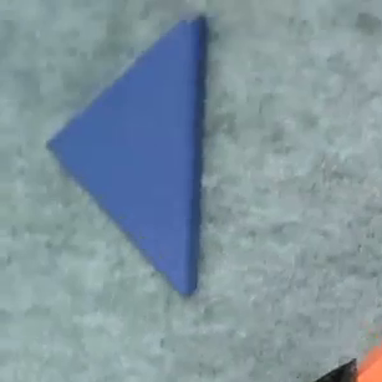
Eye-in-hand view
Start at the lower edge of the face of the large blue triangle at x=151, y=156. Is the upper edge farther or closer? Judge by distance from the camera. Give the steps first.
Normal (right, down, forward): x=-0.33, y=0.19, z=-0.92
Result: closer
